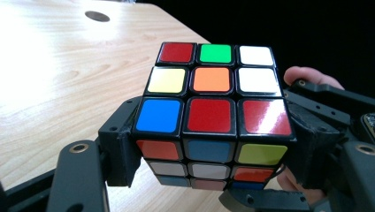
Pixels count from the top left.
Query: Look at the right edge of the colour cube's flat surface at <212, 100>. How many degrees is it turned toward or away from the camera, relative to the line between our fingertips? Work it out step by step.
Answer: Normal (right, down, forward): x=-0.10, y=-0.60, z=-0.79
Line between the fingertips: x=1.00, y=0.01, z=0.00
Result: 6° toward
